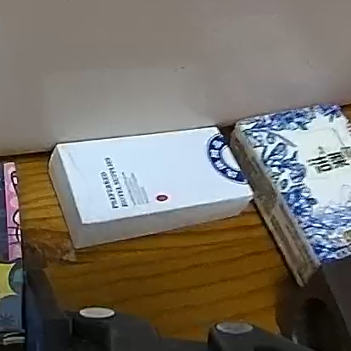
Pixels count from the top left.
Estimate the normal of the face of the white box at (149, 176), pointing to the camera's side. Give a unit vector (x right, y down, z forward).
(0.29, -0.58, -0.76)
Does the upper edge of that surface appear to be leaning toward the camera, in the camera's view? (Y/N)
N
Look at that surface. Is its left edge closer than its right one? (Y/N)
Y
